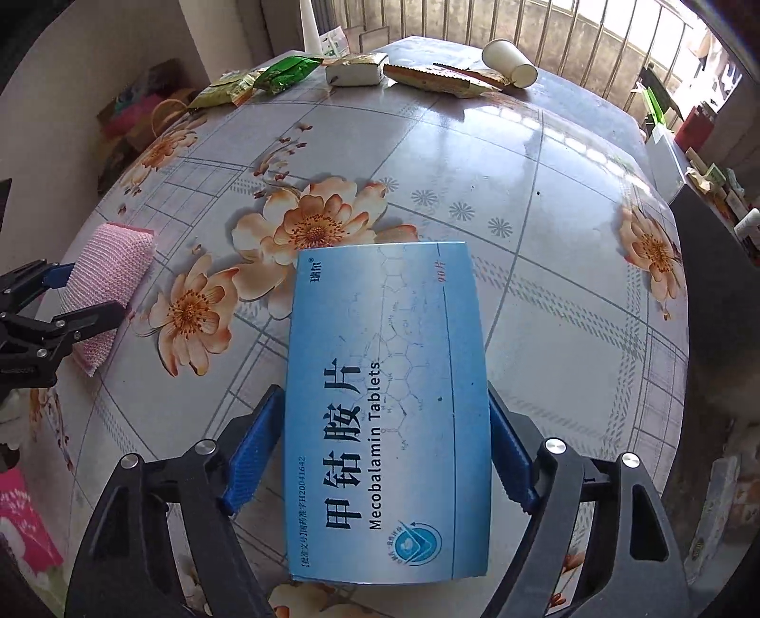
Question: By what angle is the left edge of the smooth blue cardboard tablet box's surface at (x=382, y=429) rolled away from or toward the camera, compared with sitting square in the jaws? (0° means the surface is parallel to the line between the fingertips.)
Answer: 4° away from the camera.

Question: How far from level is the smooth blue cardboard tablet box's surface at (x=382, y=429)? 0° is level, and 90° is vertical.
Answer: 5°.

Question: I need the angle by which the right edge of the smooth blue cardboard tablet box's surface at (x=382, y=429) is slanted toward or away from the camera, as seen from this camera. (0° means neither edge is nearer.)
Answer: 3° toward the camera.

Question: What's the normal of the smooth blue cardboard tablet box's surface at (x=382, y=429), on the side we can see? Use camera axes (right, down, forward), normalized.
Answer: (-0.06, -0.47, -0.88)

